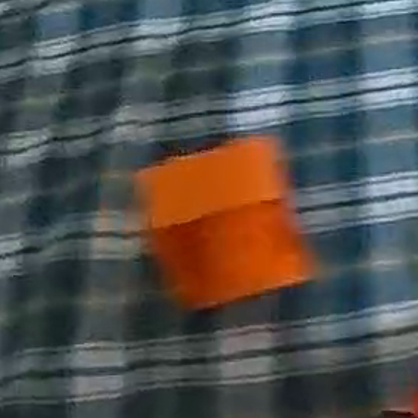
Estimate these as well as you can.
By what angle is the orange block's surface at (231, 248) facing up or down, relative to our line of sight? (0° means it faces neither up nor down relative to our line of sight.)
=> 48° down
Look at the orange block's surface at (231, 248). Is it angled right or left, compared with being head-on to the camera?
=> right
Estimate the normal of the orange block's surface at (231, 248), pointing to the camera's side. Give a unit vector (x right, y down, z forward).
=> [0.09, 0.71, -0.70]
